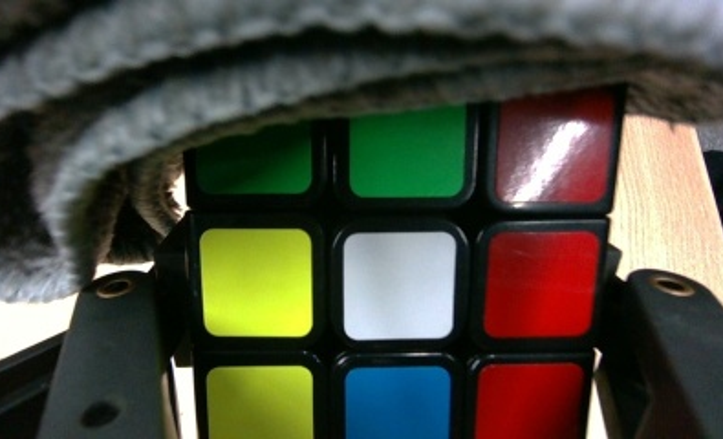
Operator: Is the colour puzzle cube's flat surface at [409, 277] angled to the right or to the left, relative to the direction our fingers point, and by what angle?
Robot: 1° left
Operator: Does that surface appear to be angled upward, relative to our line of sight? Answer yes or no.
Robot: No
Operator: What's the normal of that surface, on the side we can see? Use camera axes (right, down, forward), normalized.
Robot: (0.03, 0.14, -0.99)
